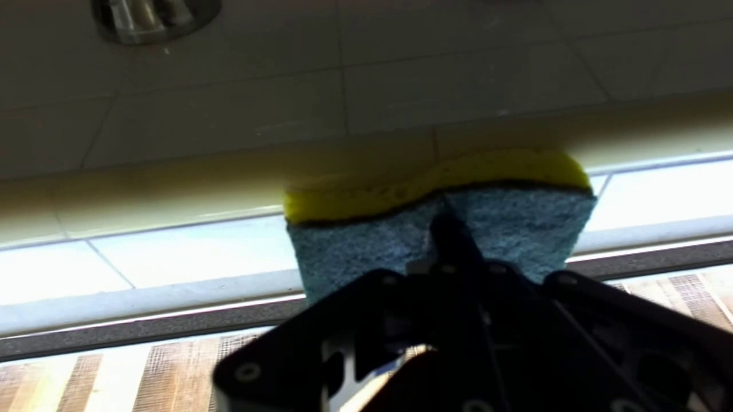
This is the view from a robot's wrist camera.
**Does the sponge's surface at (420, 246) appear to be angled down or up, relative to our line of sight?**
Down.

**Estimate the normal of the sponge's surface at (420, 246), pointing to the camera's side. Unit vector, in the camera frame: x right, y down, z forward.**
(0.05, 0.59, -0.81)

